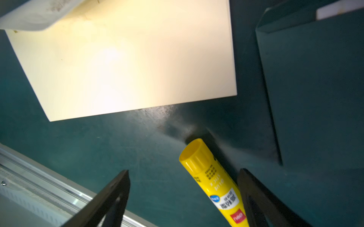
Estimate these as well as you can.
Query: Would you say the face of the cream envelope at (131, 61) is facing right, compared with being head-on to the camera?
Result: No.
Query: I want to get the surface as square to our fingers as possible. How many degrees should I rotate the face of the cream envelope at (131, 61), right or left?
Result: Turn it 12 deg right.
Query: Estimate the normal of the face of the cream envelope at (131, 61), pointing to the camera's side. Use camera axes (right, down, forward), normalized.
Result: [-0.22, 0.38, -0.90]
